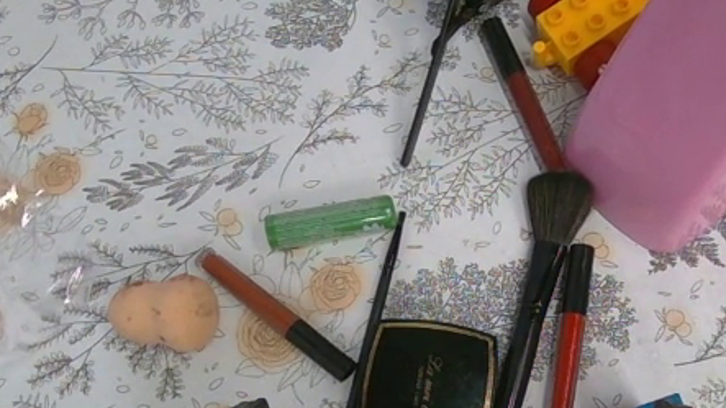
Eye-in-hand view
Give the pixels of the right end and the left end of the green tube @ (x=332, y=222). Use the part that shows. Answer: (x=396, y=209) and (x=266, y=235)
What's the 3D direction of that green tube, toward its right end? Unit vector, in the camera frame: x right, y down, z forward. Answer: [0.98, -0.20, -0.05]
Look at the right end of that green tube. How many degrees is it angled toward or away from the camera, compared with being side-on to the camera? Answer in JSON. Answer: {"direction": "toward", "degrees": 6}
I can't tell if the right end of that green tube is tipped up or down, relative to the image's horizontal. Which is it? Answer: Up.
